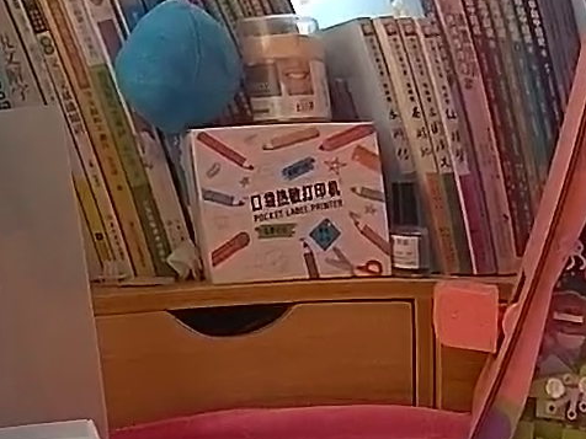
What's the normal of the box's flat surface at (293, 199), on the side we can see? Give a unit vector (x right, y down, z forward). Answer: (0.24, 0.01, -0.97)
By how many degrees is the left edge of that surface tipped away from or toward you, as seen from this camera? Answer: 14° toward
